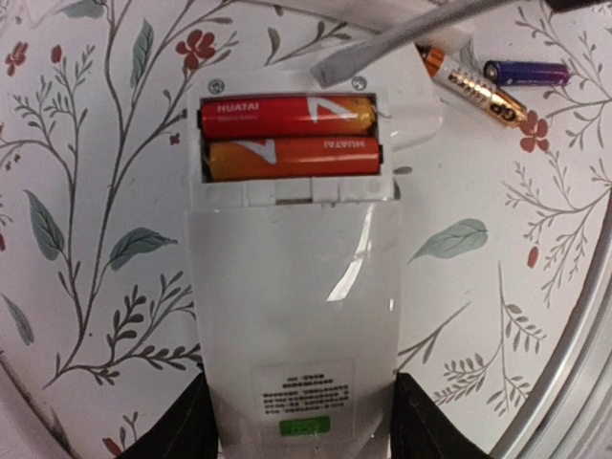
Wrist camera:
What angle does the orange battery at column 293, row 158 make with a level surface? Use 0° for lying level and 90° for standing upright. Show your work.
Ends: left column 207, row 163; right column 380, row 156
Axis, right to left (right, down, forward): [-0.99, 0.05, -0.09]
Up: [0.04, 0.04, -1.00]
Result: 3 deg
